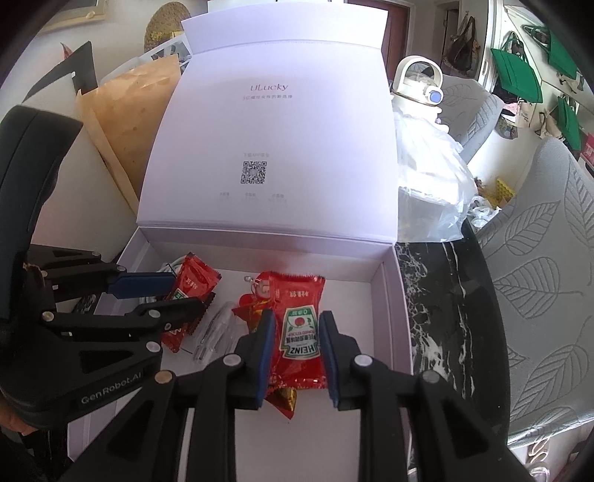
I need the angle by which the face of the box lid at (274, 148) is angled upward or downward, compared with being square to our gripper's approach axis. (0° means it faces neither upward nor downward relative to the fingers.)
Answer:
Up by 16°
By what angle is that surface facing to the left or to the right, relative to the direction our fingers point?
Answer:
Left by 4°
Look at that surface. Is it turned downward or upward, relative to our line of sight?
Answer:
Up
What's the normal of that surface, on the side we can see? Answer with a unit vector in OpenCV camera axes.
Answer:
(-0.06, -0.08, -0.99)
